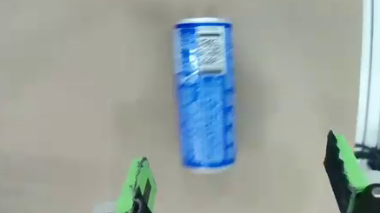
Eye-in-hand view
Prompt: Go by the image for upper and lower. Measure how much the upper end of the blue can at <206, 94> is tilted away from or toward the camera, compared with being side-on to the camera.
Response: 11° toward the camera

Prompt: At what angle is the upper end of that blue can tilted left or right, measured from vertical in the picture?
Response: 4° left

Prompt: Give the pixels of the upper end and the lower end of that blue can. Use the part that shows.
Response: <201, 18> and <212, 171>

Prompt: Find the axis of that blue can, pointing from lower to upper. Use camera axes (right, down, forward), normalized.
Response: x=-0.08, y=-0.98, z=-0.20

